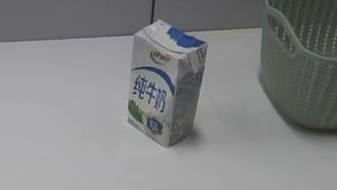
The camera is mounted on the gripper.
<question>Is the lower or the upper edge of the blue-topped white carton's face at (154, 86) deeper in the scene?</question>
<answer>lower</answer>
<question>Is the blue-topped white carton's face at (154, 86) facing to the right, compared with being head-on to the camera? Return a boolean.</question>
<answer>false</answer>
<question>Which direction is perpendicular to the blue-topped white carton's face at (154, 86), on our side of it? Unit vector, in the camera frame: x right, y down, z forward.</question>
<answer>x=-0.68, y=0.32, z=-0.66</answer>
